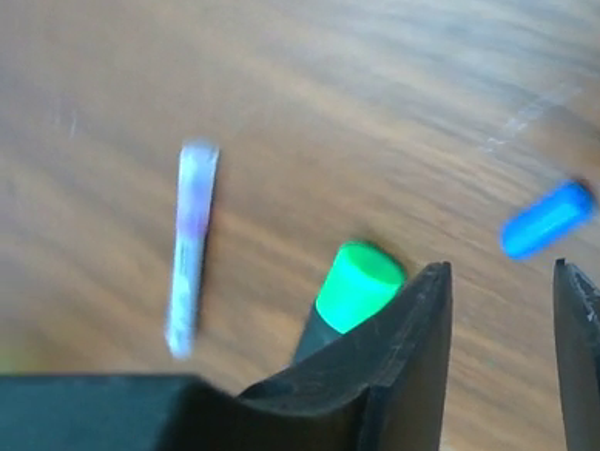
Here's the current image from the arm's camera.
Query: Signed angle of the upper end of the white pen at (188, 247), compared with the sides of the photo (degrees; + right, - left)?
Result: 6
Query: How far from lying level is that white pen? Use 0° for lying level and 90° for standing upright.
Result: 0°
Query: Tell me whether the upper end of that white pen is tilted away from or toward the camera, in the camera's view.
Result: Toward the camera
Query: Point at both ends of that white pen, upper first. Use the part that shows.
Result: (199, 140) and (178, 357)
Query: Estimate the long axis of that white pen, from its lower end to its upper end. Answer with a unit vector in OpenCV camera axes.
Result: [0.16, -0.75, -0.64]
